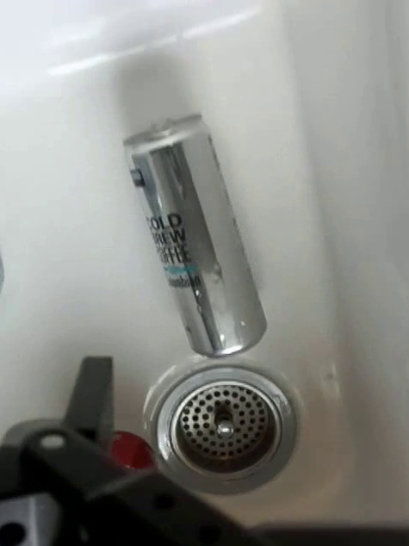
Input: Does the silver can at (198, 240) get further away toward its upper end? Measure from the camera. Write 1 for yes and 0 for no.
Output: 0
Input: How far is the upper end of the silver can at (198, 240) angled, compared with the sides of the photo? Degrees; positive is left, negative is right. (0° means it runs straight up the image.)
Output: 15
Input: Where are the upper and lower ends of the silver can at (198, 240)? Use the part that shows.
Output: (165, 121) and (230, 355)
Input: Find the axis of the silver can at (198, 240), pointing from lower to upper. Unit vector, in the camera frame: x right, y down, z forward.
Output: (-0.26, -0.92, -0.30)
